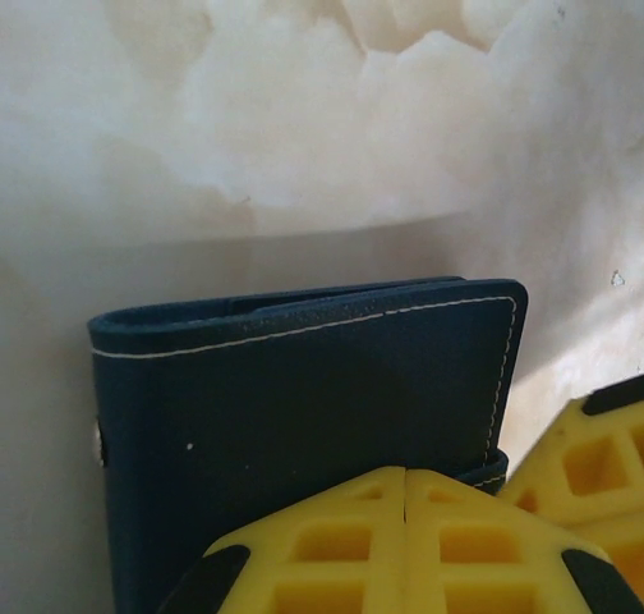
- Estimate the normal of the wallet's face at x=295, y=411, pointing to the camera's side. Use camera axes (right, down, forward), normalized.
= (0.47, 0.28, -0.84)
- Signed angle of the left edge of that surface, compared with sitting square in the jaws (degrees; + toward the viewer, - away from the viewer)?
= 37
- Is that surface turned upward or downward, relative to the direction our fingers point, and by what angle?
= Up by 6 degrees
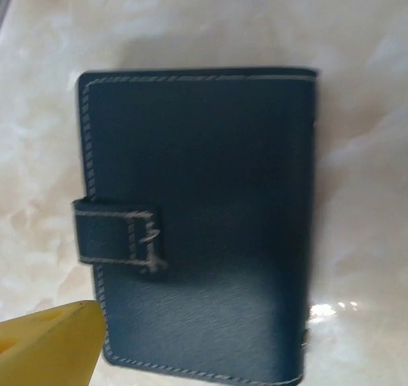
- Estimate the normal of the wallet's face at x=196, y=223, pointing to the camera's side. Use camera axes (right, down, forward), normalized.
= (-0.29, 0.17, -0.94)
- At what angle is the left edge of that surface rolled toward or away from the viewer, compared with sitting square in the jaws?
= Away by 8 degrees
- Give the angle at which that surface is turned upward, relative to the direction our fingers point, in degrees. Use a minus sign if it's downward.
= 15
